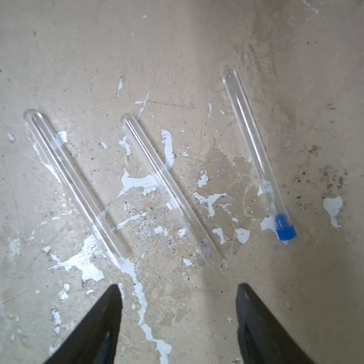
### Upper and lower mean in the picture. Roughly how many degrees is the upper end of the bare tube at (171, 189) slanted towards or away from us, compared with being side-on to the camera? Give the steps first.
Ends: upper (124, 114); lower (219, 266)
Axis, lower to upper (right, down, forward): [-0.56, -0.83, -0.03]
Result: towards by 2 deg

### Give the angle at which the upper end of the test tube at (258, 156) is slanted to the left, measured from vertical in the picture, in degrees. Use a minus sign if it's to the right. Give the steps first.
Ends: upper (227, 72); lower (290, 242)
Result: 20

